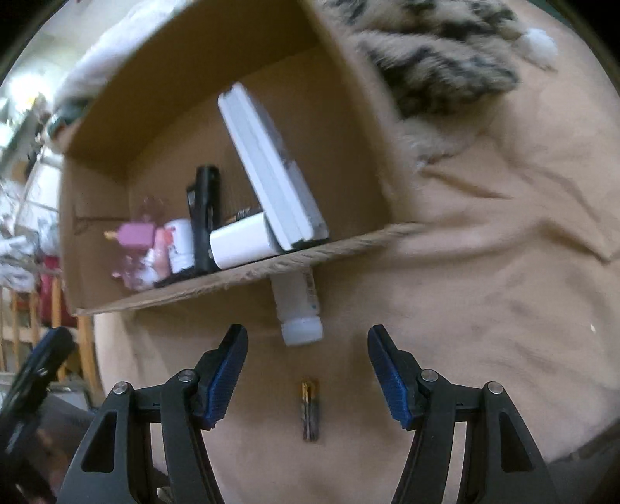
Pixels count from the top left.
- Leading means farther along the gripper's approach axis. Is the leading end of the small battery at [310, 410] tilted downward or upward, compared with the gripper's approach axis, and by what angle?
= 64° up
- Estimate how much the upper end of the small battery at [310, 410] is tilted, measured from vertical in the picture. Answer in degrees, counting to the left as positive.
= 2
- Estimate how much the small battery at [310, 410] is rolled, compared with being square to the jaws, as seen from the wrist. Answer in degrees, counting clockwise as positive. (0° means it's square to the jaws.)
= -2
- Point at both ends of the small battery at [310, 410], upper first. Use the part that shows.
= [309, 379] and [311, 442]
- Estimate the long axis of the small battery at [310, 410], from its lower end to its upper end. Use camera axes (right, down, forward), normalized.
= [-0.03, -0.96, 0.27]
